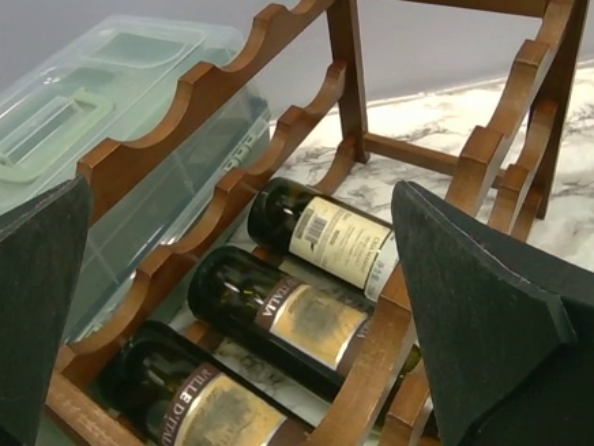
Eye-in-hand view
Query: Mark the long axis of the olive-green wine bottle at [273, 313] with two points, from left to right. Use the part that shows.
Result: [198, 266] and [353, 363]
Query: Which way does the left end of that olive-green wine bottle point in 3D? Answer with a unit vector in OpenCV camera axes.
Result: [-0.81, -0.39, 0.44]
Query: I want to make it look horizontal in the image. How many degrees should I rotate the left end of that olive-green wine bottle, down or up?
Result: turn it down by 32 deg
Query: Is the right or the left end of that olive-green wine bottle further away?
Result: left
